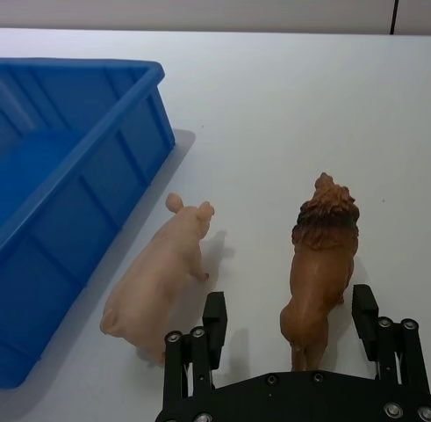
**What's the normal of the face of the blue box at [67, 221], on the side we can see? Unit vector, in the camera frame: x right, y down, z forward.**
x=0.94, y=0.17, z=-0.29

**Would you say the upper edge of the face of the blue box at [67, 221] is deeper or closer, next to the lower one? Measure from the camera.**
closer

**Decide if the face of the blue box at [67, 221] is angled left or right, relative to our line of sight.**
right

